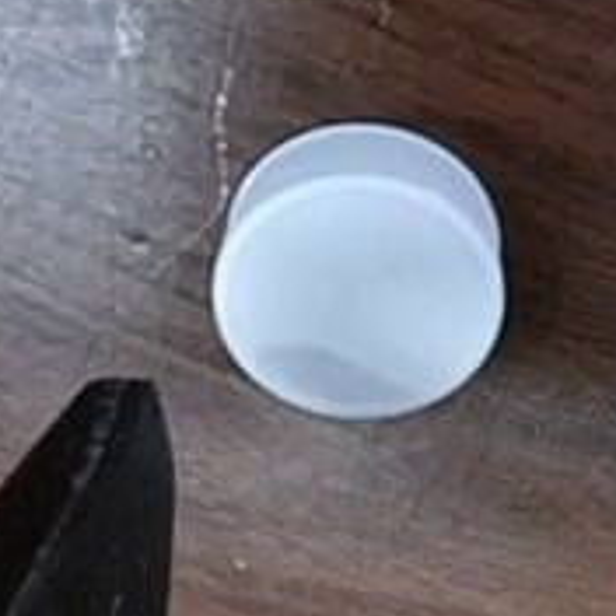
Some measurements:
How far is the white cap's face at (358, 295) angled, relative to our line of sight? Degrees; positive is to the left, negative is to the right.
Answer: 3
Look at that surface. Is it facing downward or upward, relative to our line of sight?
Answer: Down
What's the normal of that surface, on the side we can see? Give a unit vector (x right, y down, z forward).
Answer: x=-0.09, y=0.50, z=-0.86
